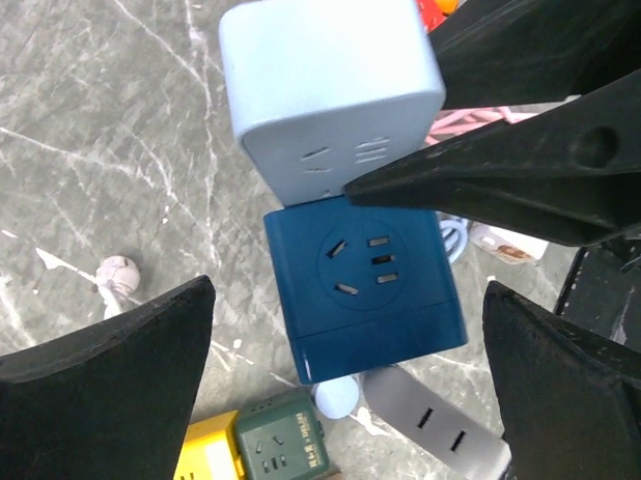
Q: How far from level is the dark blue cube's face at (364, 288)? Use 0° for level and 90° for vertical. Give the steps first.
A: Normal (right, down, forward): [-0.04, -0.13, -0.99]
Up: [0.11, -0.15, -0.98]
Result: 9 deg
